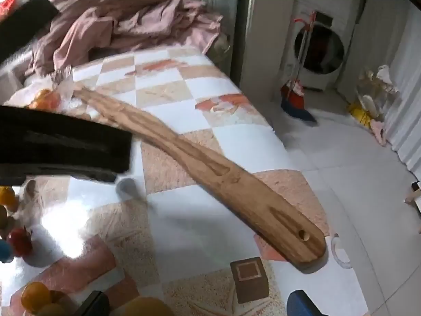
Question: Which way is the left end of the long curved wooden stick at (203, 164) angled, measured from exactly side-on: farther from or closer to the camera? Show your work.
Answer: Ends: left (76, 89); right (320, 258)
Axis, right to left (right, down, forward): (-0.72, -0.49, 0.48)
Result: Farther from the camera

